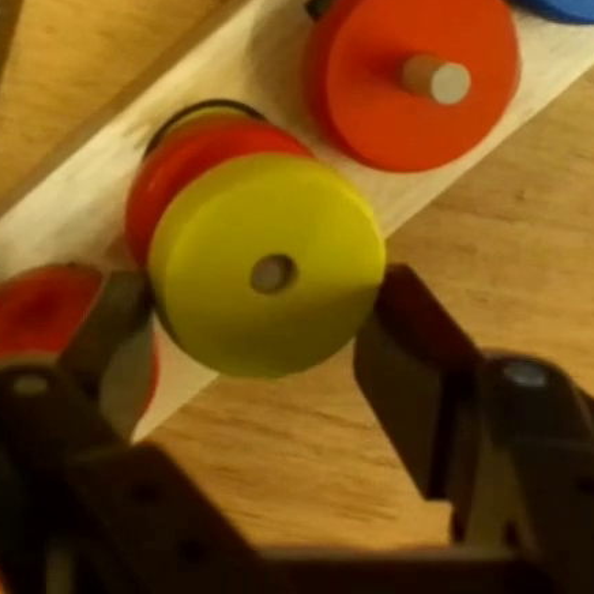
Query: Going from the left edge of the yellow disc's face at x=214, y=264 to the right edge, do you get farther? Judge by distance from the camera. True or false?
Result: true
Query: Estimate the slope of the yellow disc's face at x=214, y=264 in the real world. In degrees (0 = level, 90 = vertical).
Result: 2°
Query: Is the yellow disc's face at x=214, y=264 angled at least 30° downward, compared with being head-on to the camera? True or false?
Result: false
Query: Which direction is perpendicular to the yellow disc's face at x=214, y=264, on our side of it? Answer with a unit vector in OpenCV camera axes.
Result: (0.30, 0.35, -0.89)
